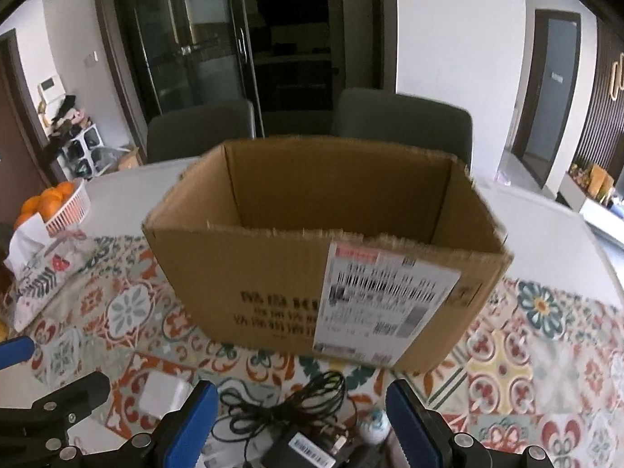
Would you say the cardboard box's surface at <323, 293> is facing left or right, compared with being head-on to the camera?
left
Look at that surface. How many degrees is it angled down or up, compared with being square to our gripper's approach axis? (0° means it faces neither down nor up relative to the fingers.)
down by 41 deg
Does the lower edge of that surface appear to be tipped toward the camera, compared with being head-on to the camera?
no
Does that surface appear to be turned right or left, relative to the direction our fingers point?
left
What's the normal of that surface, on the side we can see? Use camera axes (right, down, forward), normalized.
x=-0.19, y=0.62, z=-0.76
